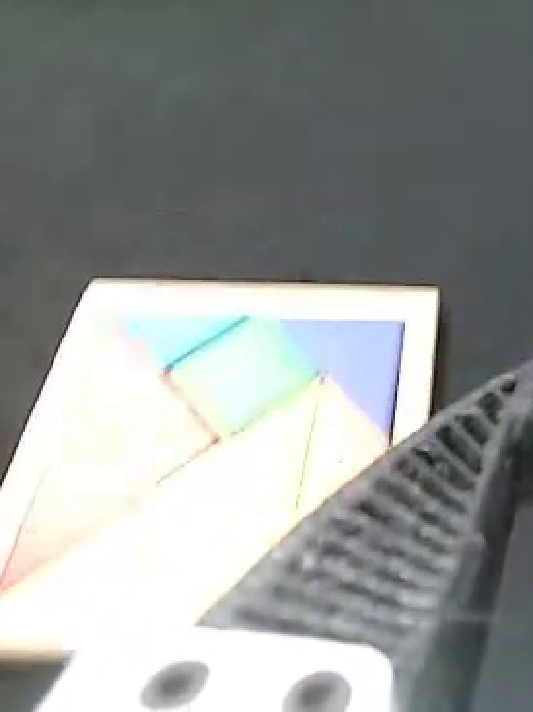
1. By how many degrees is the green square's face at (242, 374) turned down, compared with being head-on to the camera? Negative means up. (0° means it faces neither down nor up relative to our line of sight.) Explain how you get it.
Normal (right, down, forward): [-0.20, -0.53, -0.83]
Result: -32
